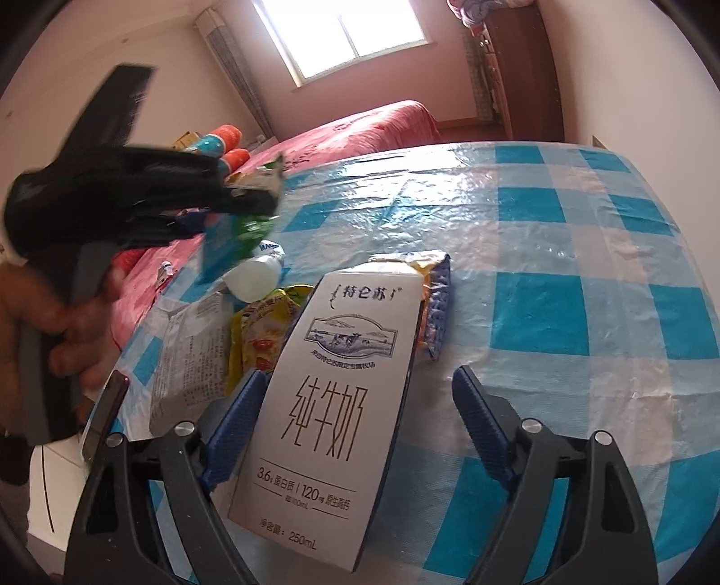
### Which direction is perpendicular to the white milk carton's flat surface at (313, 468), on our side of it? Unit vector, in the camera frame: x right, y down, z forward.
[-0.26, -0.52, -0.81]

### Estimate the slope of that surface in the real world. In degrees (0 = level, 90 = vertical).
12°.

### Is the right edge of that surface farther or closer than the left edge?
Closer.

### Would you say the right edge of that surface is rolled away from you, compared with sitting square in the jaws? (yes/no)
No.

